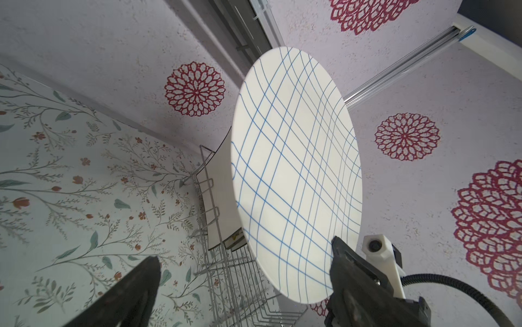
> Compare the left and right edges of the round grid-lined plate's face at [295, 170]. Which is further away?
The right edge
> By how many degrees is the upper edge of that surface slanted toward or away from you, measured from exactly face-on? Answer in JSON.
{"direction": "away", "degrees": 7}
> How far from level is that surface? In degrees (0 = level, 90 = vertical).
35°
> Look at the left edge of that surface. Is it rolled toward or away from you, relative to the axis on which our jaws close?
Toward
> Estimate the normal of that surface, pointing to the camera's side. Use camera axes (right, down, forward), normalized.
[0.70, -0.09, -0.70]
